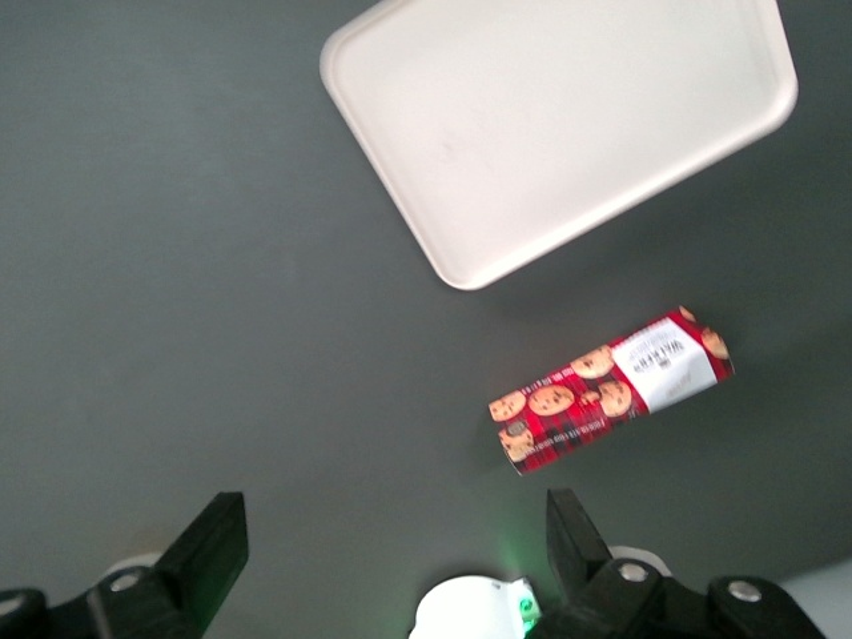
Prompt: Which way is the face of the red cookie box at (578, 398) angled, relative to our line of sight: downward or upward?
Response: up

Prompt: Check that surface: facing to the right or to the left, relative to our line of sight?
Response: left

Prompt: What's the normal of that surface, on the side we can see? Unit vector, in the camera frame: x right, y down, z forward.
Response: (-0.46, -0.69, -0.56)

